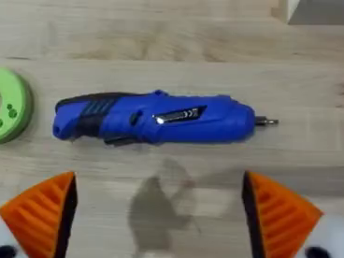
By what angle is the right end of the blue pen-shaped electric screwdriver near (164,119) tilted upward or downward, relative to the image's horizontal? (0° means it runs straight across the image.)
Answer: Downward by 2°.
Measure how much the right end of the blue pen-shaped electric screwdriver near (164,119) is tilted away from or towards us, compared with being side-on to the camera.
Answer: Towards us by 9°.
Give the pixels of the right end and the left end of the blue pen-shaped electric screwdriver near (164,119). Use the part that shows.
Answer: (277,123) and (53,116)
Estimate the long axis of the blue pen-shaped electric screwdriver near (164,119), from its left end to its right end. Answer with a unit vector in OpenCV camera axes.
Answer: [0.99, 0.04, -0.11]
